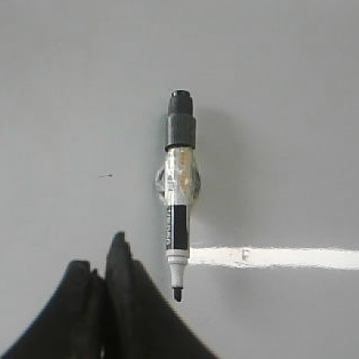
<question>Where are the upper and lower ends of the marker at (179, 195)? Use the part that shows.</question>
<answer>(182, 90) and (176, 301)</answer>
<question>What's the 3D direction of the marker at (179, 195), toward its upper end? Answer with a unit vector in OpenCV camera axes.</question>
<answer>x=0.03, y=-0.97, z=0.24</answer>
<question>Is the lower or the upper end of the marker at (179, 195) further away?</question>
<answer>Upper.</answer>
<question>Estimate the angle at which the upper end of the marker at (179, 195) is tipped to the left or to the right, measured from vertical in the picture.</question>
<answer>Right by 2 degrees.</answer>
